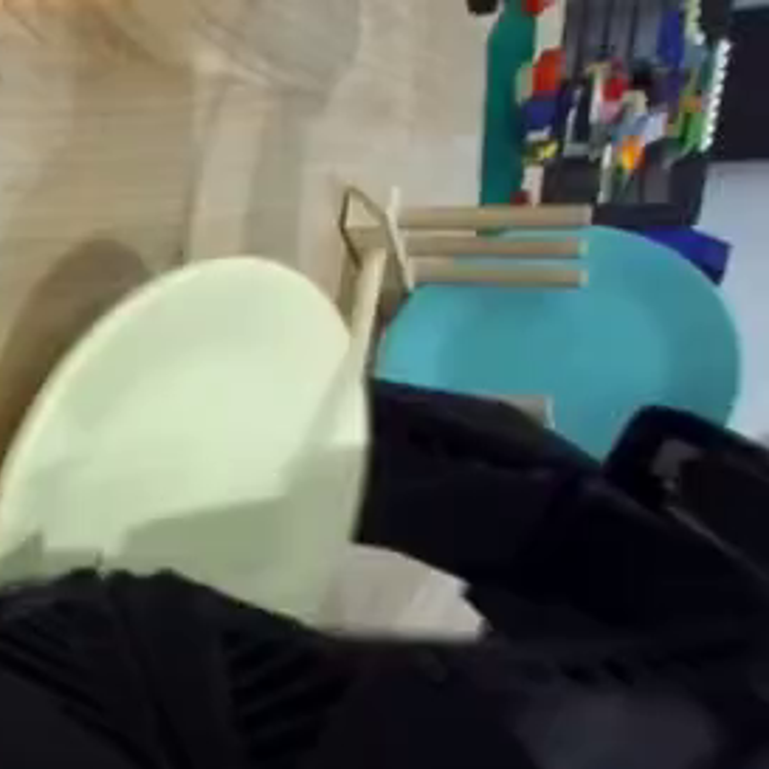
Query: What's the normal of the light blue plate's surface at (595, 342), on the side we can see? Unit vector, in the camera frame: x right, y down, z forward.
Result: x=-0.07, y=-0.16, z=-0.99
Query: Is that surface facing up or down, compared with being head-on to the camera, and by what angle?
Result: Up by 11 degrees
